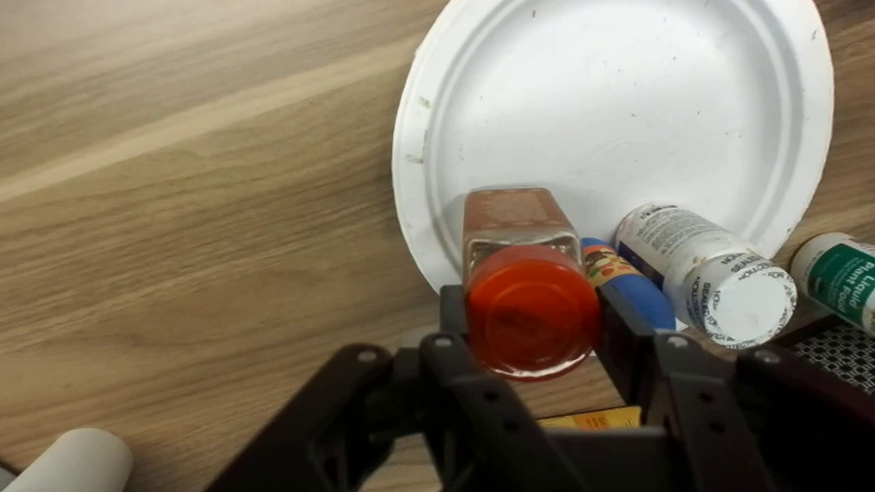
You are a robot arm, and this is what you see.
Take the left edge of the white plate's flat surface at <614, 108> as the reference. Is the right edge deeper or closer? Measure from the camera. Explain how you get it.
Normal (right, down, forward): x=0.09, y=0.36, z=-0.93
Result: deeper
